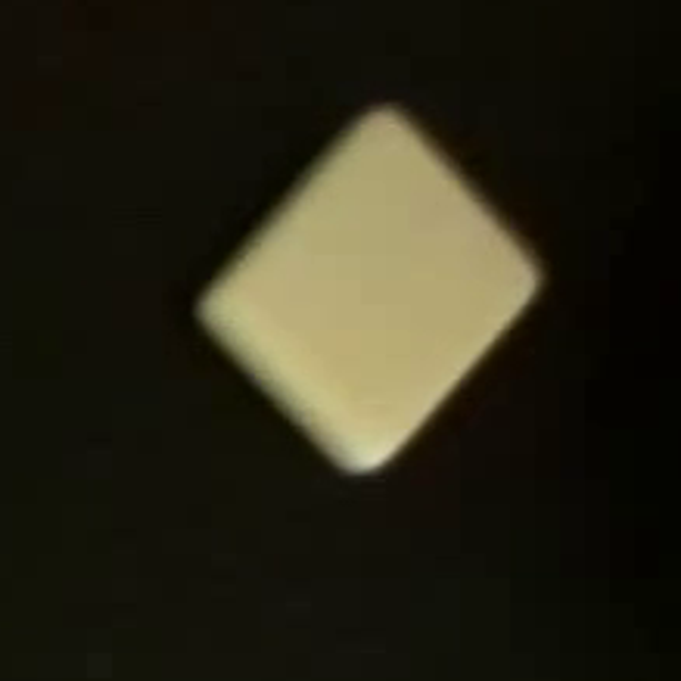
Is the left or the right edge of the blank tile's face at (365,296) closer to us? The left edge
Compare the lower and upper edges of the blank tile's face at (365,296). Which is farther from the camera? The upper edge
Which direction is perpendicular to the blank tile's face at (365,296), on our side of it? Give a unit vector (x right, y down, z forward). x=0.52, y=-0.12, z=-0.84
